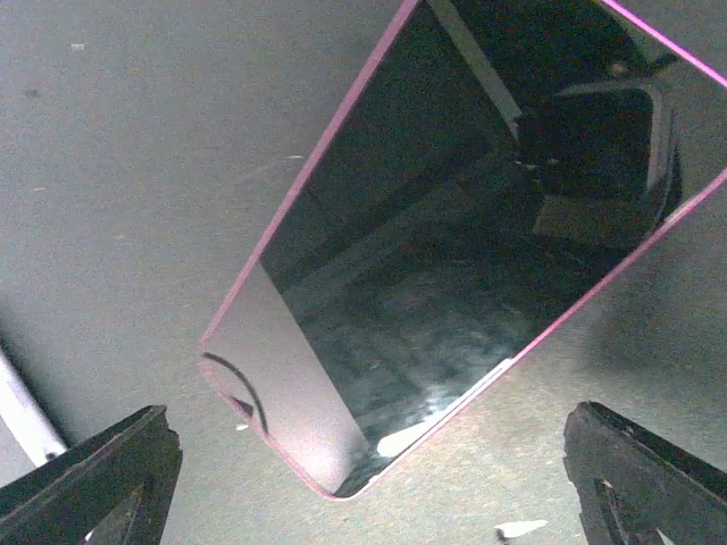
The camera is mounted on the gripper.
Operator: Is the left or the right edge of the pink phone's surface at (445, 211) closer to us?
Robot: The right edge.
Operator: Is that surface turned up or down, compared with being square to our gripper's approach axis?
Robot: Up.
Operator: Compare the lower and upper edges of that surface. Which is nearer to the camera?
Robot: The upper edge.
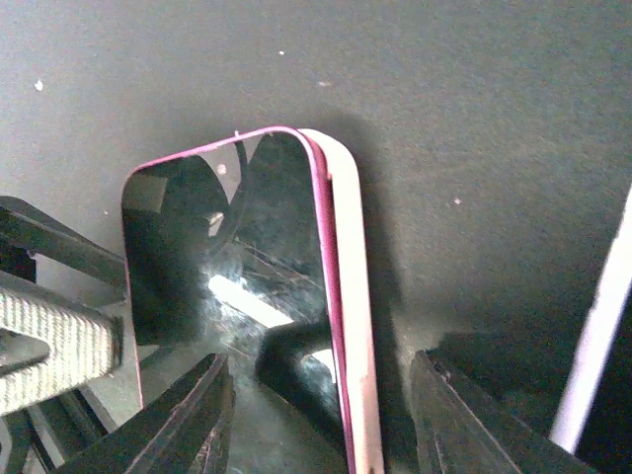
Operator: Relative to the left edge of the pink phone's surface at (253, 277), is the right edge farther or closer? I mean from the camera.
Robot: Closer.
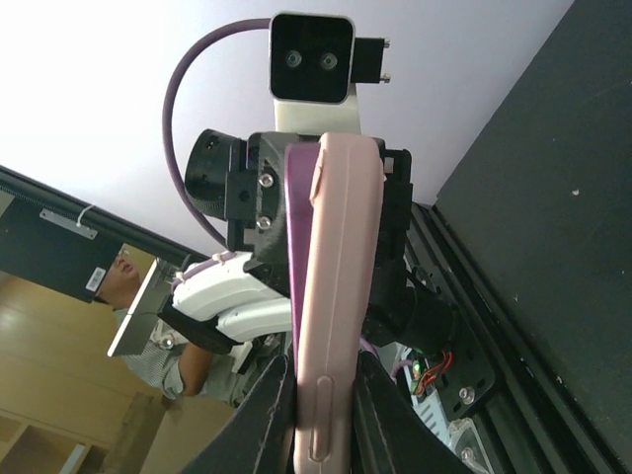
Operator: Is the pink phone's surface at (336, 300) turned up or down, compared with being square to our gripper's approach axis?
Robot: Up.
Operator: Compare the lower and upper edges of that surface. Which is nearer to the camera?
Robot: The upper edge.
